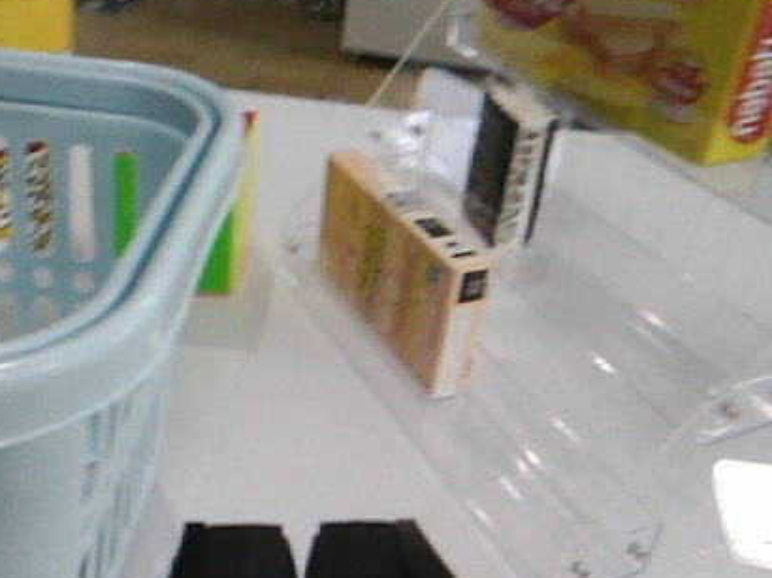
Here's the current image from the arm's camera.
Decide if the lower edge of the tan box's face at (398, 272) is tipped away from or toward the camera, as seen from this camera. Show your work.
Normal (right, down, forward): x=-0.87, y=0.13, z=-0.48
Result: Away
